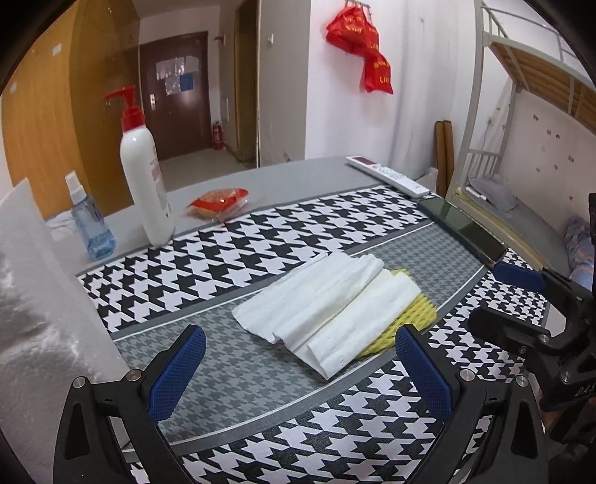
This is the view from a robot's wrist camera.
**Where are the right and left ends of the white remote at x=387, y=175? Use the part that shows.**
x=427, y=197 and x=346, y=156

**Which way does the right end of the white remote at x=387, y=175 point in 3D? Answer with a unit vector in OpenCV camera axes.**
(0.54, 0.53, -0.65)

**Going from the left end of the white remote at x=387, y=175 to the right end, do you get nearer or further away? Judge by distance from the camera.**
Nearer.

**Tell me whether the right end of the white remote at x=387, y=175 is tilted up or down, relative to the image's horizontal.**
Down.

